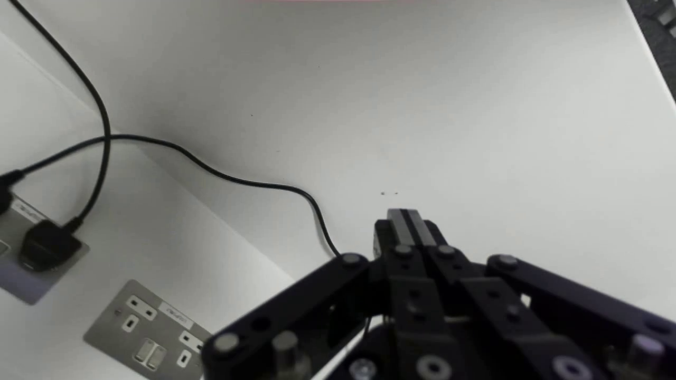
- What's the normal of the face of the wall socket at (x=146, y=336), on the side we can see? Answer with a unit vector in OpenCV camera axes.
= x=0.72, y=-0.45, z=-0.53
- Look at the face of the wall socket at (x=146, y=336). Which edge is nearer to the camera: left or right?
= The left edge.
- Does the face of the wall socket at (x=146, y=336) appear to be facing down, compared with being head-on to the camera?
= No.
